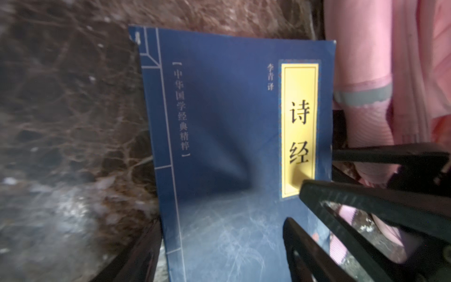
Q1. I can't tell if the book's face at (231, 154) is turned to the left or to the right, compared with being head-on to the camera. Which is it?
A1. Right.

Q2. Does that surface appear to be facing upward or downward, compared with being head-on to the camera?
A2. Down.

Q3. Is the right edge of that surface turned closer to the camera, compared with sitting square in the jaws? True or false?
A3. False.

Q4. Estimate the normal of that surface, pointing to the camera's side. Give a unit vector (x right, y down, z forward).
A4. [0.36, 0.15, -0.92]

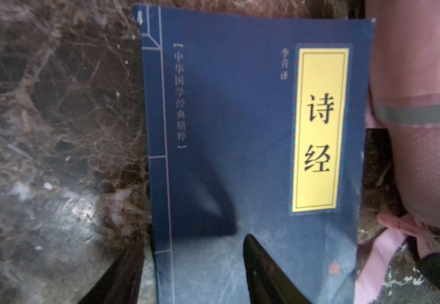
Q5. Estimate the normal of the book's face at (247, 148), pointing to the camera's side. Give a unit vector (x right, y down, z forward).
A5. [0.31, 0.16, -0.94]

